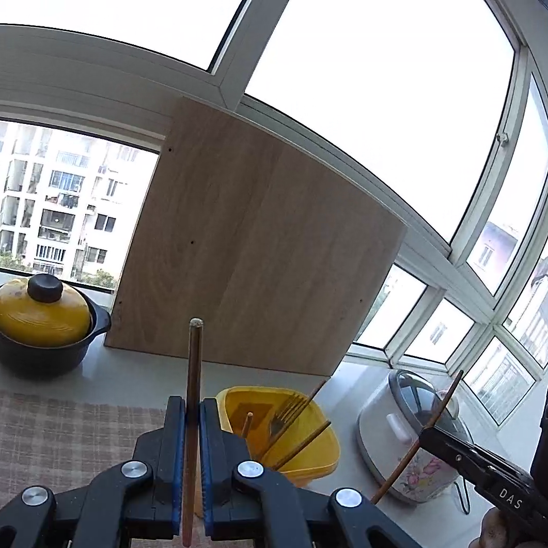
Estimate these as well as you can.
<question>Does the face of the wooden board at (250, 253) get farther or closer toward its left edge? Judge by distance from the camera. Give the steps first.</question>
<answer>Normal (right, down, forward): [0.47, 0.37, -0.80]
Result: Closer</answer>
